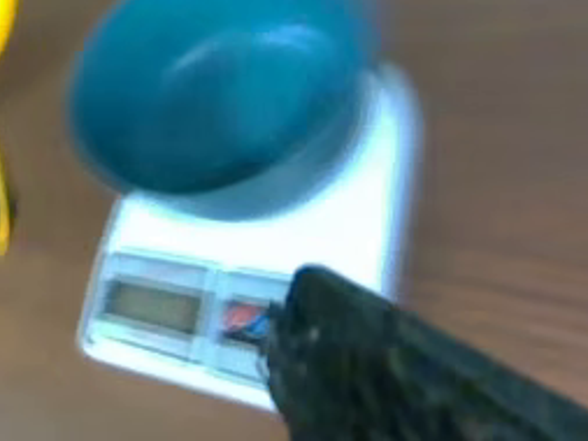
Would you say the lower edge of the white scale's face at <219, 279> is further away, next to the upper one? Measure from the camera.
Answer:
No
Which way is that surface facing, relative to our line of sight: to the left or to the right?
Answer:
To the left
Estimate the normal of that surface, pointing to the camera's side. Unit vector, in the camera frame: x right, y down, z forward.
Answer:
[-0.34, -0.34, -0.88]
